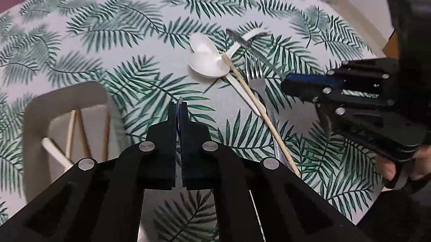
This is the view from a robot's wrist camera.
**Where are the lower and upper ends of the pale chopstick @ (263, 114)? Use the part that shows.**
(300, 176) and (222, 53)

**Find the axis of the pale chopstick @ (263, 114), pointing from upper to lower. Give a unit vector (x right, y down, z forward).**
(0.48, 0.86, -0.18)

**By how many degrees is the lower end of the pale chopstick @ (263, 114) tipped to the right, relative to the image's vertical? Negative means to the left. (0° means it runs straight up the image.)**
32

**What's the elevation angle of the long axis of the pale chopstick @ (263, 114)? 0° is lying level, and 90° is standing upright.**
5°

